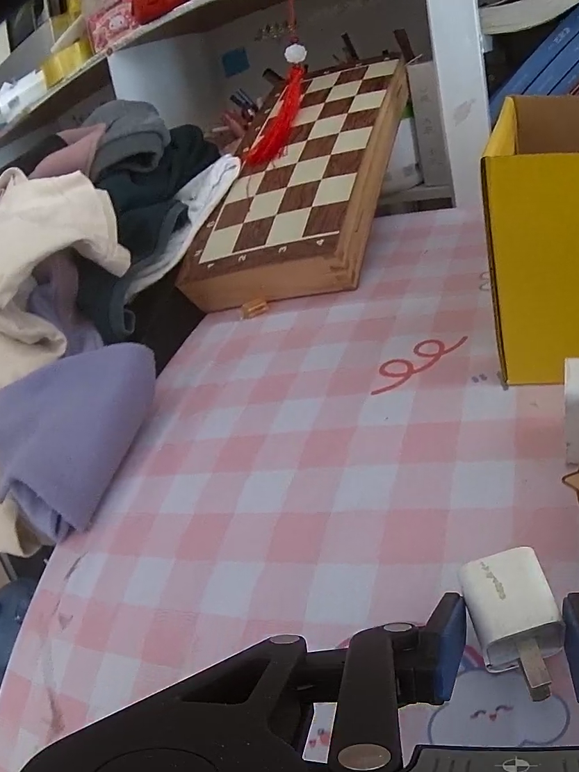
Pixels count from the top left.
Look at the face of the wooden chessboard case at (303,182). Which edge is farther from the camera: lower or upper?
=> The upper edge
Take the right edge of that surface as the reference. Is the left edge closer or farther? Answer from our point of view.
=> Farther
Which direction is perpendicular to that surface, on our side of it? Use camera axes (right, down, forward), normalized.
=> [-0.47, -0.42, -0.78]
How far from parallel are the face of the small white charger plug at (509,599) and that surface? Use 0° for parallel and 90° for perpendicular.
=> 23 degrees
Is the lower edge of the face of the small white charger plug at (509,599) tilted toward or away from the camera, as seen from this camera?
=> Toward the camera
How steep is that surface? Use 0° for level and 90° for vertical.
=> 2 degrees
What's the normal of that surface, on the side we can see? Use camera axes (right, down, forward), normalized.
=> [-0.39, -0.74, -0.55]
